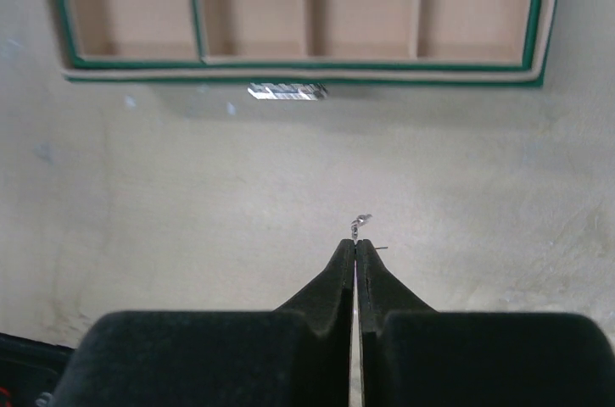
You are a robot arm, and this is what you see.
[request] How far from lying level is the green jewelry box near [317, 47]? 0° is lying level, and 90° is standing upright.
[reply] 1°.
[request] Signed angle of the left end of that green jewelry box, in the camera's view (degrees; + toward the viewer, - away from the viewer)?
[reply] -18
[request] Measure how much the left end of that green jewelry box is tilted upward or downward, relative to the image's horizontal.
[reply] 0°.
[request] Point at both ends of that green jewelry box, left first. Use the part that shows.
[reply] [56, 49] and [548, 47]
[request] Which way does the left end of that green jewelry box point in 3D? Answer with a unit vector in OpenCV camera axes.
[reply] (-0.97, -0.04, 0.25)
